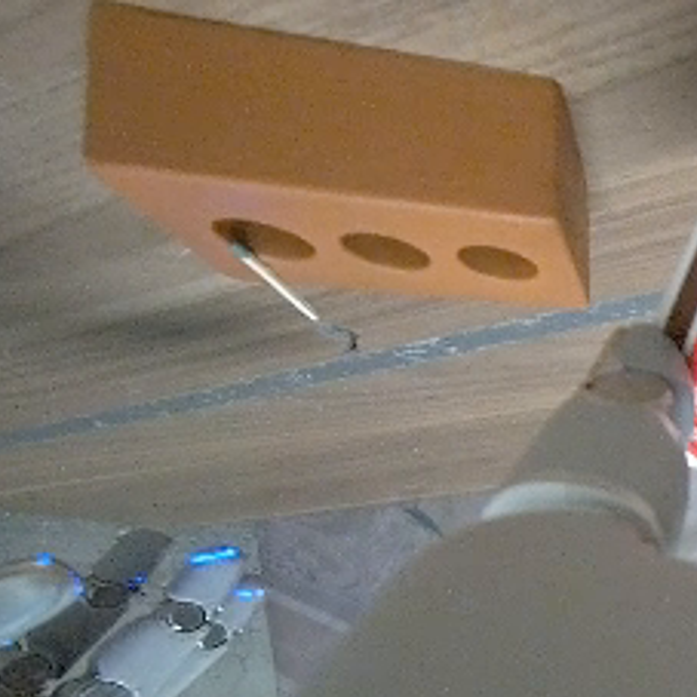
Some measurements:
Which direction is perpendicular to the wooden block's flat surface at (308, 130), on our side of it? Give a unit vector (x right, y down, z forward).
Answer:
[-0.38, -0.25, -0.89]
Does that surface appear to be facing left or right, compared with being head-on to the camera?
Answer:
left
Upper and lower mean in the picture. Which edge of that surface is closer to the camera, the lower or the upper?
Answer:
lower
